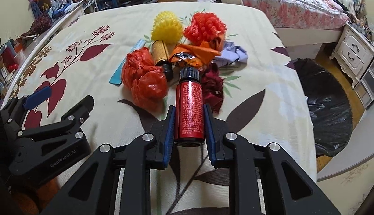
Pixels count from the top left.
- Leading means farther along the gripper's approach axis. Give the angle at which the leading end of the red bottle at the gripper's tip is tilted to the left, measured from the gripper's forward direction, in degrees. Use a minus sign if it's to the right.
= -1
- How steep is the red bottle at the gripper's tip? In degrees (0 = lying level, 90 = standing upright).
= 3°
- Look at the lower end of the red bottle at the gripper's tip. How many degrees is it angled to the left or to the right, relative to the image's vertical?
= To the left by 1°
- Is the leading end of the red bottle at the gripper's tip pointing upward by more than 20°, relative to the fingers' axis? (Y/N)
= Y
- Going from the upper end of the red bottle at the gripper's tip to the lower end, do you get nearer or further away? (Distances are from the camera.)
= Nearer
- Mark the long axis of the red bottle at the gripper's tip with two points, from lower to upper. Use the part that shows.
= (189, 146) and (189, 66)
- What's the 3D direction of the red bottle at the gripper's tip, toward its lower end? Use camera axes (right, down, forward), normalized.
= [-0.02, 0.89, -0.45]
